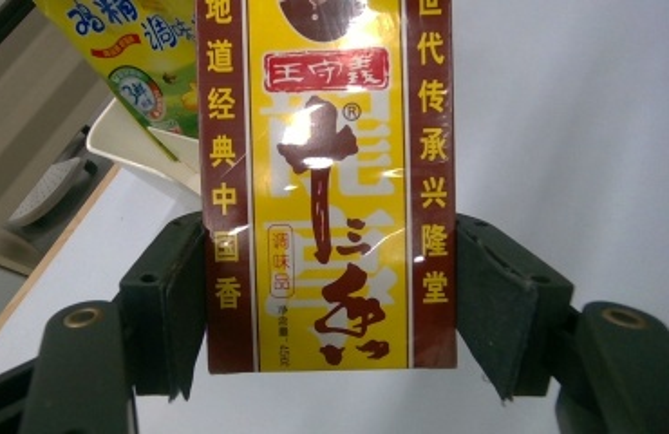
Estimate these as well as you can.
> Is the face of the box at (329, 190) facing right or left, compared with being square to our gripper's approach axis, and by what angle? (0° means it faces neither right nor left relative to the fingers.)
2° left
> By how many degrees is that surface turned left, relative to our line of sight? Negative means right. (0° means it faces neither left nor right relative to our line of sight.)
-4
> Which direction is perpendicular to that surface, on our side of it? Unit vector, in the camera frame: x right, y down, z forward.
(0.09, 0.04, -1.00)
